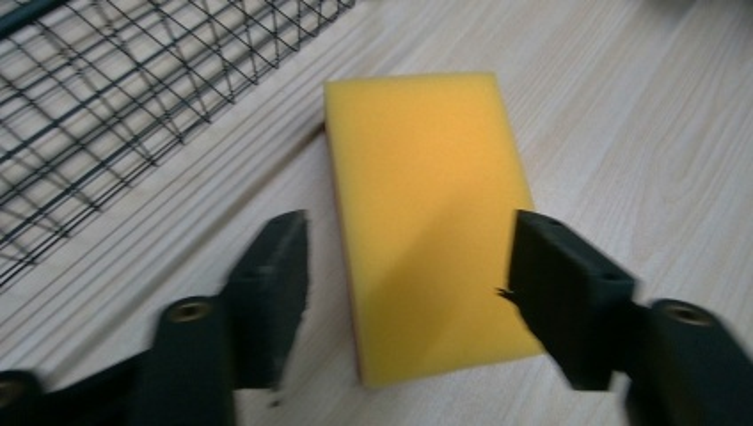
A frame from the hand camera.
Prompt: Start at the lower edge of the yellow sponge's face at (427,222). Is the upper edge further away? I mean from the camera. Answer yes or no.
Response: yes

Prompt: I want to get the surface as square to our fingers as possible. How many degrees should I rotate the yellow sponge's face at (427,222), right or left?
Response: turn it left by 10 degrees

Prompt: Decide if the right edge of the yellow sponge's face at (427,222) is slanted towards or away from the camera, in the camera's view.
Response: away

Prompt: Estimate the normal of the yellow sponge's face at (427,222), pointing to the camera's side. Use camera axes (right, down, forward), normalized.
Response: [0.14, -0.28, -0.95]

